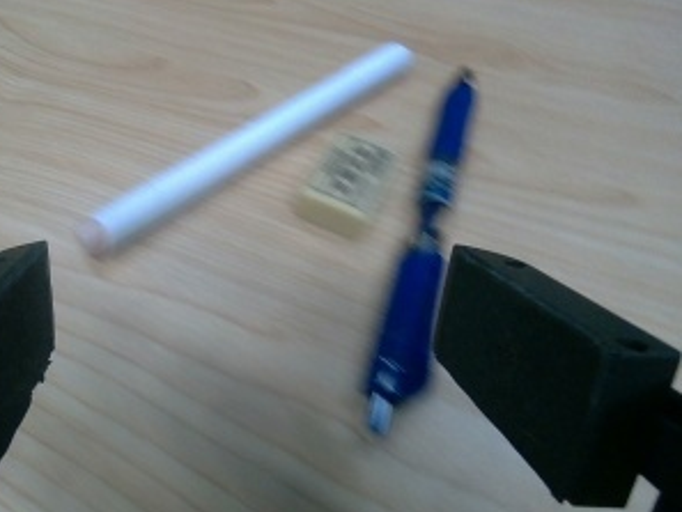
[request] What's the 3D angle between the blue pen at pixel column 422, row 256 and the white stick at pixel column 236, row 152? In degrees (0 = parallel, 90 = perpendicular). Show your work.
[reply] Ends: lower column 383, row 434; upper column 462, row 69
Axis, upper to lower (right, down, forward): x=-0.24, y=0.78, z=-0.58
Other ends: right column 409, row 48; left column 83, row 244
Other axis, left to right: x=0.68, y=-0.53, z=0.50
Result: 30°.
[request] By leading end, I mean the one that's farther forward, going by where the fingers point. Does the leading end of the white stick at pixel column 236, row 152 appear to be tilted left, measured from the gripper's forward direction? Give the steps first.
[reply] Ends: right column 409, row 48; left column 83, row 244
Axis, left to right (right, down, forward): x=0.68, y=-0.53, z=0.50
Fingers: x=-0.27, y=-0.32, z=0.91
Result: No.
